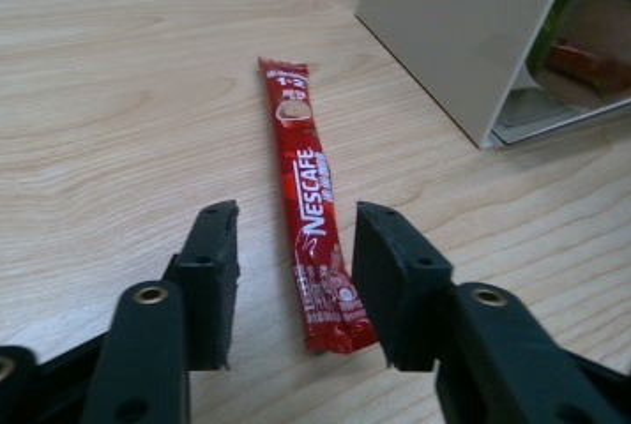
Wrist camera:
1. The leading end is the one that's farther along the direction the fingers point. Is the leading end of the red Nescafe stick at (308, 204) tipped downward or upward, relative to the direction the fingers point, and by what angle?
Up by 39°
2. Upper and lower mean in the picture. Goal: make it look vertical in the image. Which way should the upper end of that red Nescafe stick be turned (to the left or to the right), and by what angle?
Turn it right by 11°
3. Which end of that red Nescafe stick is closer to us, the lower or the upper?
Lower
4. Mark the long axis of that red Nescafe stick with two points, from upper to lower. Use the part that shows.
(280, 54) and (336, 354)
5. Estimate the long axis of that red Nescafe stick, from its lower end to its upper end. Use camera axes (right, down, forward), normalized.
(-0.16, -0.83, 0.54)
